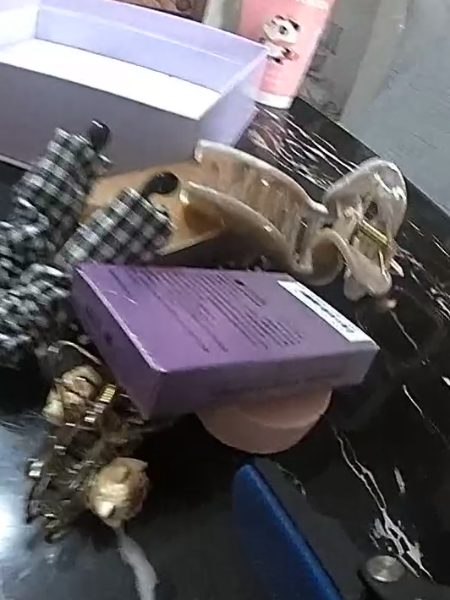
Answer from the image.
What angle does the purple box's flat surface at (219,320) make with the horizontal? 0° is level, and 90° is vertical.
16°
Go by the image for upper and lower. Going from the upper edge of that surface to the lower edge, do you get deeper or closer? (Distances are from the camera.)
Closer
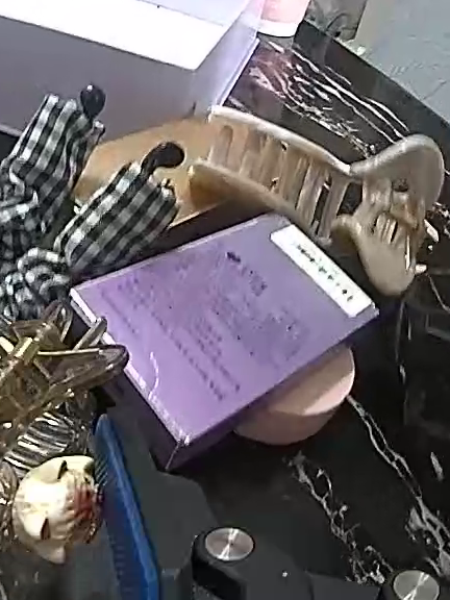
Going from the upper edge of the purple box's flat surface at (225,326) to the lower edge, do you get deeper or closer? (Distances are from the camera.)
Closer
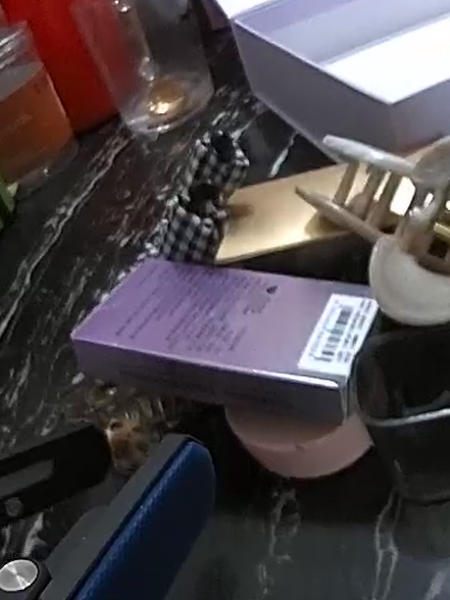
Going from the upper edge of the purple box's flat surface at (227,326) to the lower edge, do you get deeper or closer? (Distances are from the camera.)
Closer
